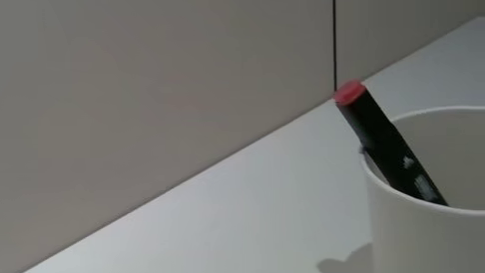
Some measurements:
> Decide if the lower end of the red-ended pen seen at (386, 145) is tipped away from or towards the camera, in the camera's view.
away
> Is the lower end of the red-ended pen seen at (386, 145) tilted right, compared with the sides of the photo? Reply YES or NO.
YES
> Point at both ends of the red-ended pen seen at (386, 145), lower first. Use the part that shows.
(433, 210) and (343, 85)
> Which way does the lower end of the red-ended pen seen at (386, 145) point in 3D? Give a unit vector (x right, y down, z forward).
[0.62, 0.72, 0.32]
